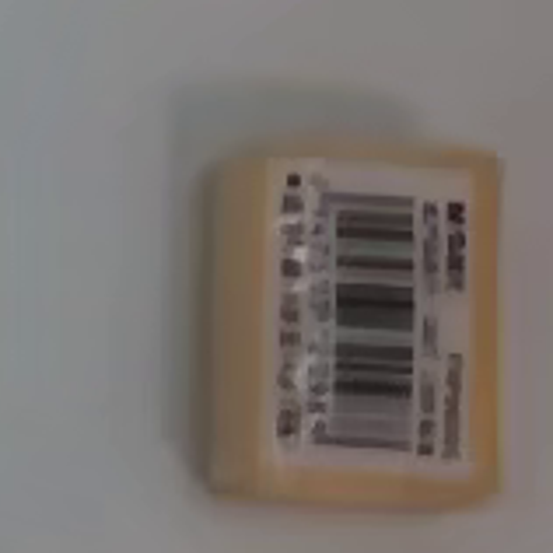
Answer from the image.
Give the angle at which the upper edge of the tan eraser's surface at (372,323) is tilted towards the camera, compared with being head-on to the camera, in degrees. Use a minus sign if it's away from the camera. -7
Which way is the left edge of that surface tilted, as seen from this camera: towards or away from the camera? Towards.
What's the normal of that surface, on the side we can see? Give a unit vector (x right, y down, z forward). (0.33, -0.14, -0.93)
